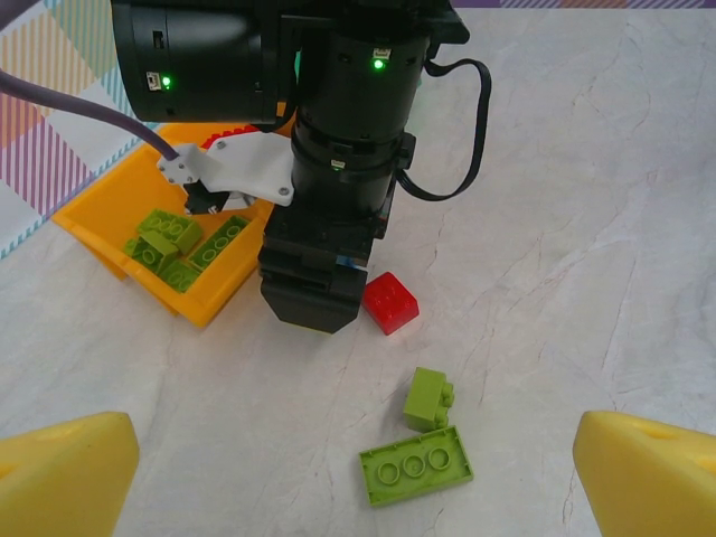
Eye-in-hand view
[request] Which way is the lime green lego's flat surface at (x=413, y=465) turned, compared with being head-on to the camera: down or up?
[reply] Up
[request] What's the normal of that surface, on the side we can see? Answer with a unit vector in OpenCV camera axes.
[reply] [-0.22, -0.60, -0.77]
